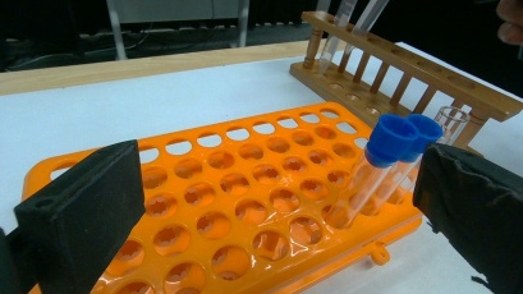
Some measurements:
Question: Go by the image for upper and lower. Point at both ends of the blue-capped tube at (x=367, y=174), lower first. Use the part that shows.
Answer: (x=331, y=226) and (x=405, y=119)

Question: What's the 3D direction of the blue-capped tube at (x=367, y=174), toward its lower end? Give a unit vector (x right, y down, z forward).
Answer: x=-0.12, y=0.66, z=0.75

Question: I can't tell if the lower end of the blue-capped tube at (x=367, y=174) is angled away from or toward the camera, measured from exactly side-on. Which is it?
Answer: away

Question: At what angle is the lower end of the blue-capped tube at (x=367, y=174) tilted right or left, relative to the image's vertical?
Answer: 34 degrees left

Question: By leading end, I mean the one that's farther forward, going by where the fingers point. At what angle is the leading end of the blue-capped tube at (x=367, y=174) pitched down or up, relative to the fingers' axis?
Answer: 61 degrees down

